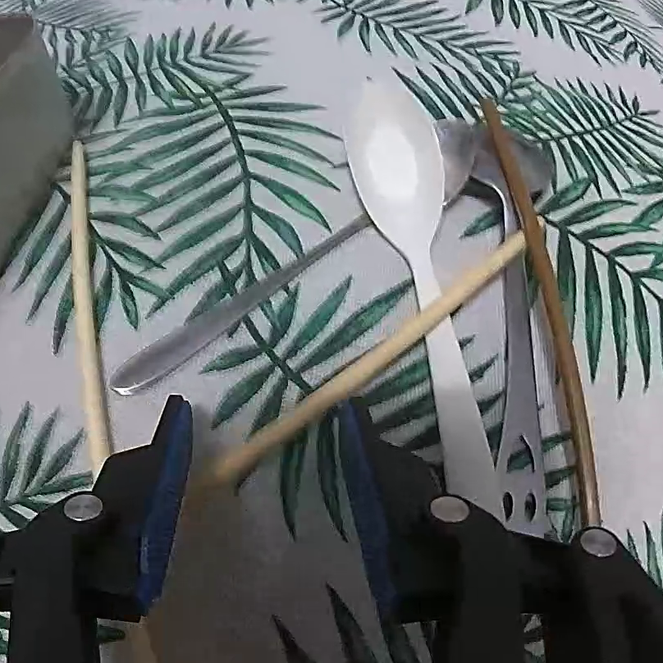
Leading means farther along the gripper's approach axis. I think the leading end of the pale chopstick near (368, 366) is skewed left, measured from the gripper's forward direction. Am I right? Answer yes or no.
no
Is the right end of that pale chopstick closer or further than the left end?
further
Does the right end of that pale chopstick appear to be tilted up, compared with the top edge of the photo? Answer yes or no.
yes
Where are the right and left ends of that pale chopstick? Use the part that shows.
(523, 237) and (204, 485)
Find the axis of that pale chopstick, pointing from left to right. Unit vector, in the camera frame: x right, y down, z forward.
x=0.77, y=-0.56, z=0.31
